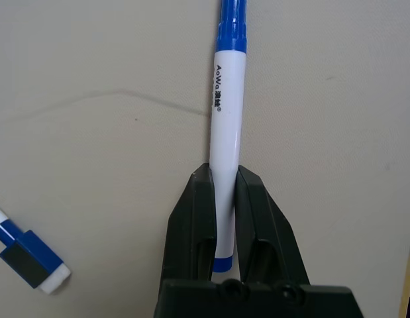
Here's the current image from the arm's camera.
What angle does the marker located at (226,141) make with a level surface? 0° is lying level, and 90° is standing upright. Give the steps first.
Ends: lower (223,272); upper (229,0)
Axis, upper to lower (right, down, forward): x=-0.01, y=0.99, z=0.15
Up: x=0.04, y=0.12, z=-0.99
Result: 2 degrees.
